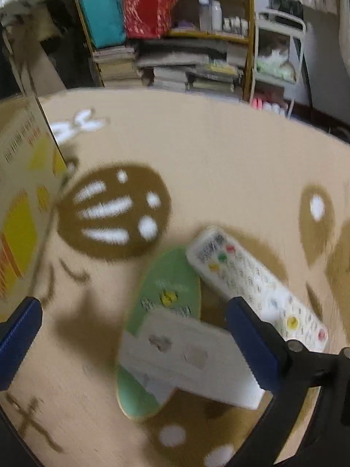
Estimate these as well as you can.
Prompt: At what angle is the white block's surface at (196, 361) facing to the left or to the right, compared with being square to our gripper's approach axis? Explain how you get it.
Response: Normal (right, down, forward): x=0.11, y=-0.44, z=-0.89
Fingers: x=-0.17, y=-0.25, z=0.95
Result: To the left by 4 deg.

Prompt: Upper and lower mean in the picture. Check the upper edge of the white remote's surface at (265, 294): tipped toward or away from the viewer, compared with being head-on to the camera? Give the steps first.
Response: Normal (right, down, forward): x=0.08, y=-0.53, z=-0.84
Result: Away from the viewer.

